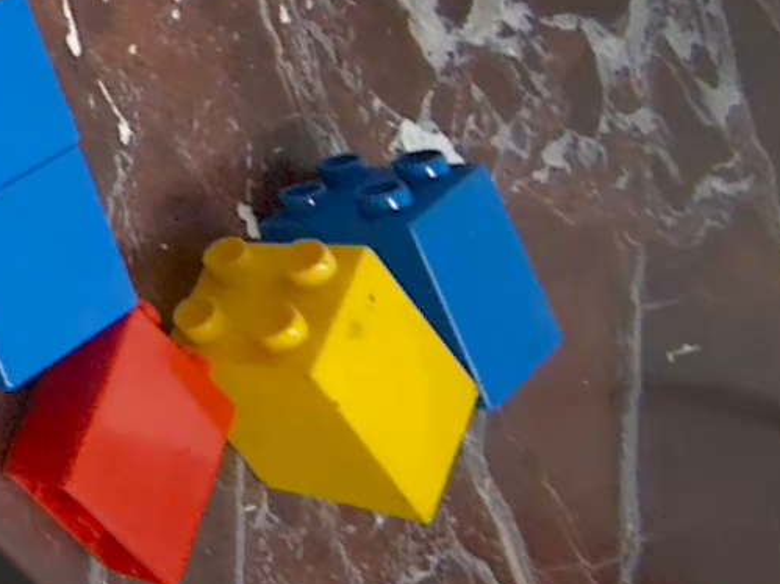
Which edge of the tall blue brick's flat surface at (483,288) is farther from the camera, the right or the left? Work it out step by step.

Normal (right, down, forward): (0.86, -0.02, -0.51)
Result: right

